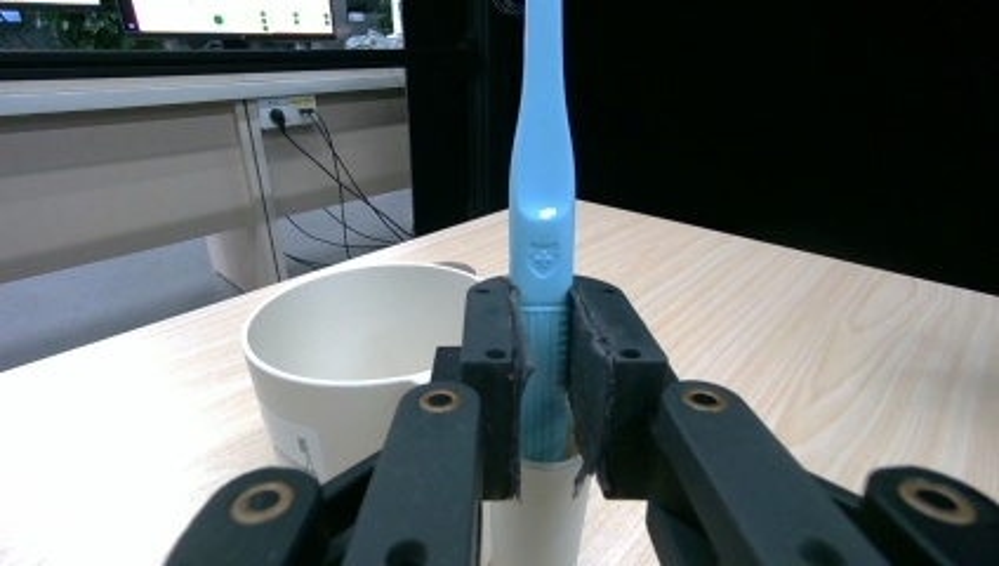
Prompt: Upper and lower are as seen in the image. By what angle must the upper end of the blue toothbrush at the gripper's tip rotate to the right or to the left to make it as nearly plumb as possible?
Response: turn it 4° right

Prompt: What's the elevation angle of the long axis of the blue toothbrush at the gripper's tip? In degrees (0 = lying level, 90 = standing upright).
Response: 74°

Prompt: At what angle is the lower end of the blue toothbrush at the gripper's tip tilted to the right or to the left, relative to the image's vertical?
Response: 1° right

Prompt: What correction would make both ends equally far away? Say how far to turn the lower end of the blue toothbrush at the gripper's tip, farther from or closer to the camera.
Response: turn it 6° closer to the camera

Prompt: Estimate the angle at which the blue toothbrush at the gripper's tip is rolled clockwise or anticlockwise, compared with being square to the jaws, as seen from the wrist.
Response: 2° anticlockwise

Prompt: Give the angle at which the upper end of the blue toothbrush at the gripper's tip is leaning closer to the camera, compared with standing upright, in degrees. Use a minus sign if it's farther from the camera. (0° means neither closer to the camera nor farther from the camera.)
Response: -15

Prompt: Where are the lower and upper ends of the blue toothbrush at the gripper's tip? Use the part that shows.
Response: (x=550, y=461) and (x=540, y=0)

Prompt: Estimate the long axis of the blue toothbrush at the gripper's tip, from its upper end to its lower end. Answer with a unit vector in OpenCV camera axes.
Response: x=0.04, y=0.98, z=0.17

